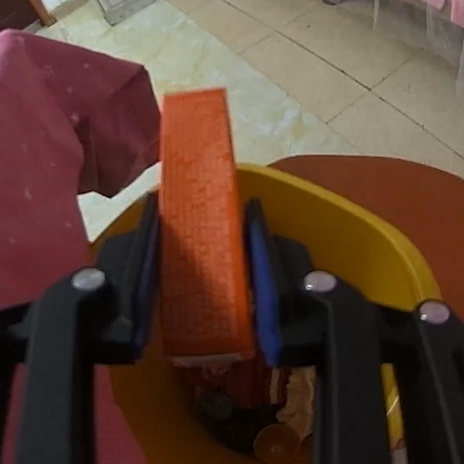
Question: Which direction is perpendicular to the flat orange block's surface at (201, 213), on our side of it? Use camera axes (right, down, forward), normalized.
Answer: [-0.04, -0.34, -0.94]

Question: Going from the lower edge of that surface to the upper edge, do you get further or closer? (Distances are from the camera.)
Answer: further

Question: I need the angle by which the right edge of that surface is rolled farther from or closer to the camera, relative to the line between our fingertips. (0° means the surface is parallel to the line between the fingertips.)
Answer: closer to the camera by 6 degrees

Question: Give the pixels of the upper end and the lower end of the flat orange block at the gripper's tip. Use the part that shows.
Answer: (194, 89) and (208, 368)

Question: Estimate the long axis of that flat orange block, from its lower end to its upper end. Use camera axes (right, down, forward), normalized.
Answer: [-0.08, -0.94, 0.34]

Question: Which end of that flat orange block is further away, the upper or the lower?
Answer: the upper end

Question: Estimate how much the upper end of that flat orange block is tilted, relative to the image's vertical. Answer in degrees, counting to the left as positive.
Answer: 3

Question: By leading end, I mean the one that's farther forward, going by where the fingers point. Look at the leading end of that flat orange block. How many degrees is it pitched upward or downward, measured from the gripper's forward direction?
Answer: upward by 38 degrees

